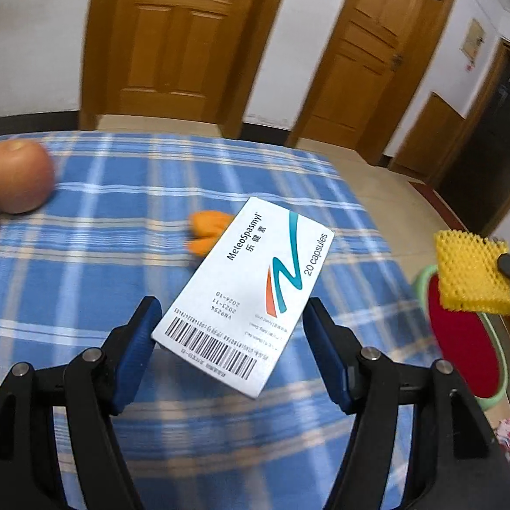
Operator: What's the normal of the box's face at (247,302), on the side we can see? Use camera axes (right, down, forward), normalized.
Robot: (0.10, -0.50, -0.86)
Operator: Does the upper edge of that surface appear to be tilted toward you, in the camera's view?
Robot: No
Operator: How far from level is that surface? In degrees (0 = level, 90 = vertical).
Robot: 15°
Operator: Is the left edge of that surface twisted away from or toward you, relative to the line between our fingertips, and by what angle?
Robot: Toward by 1°
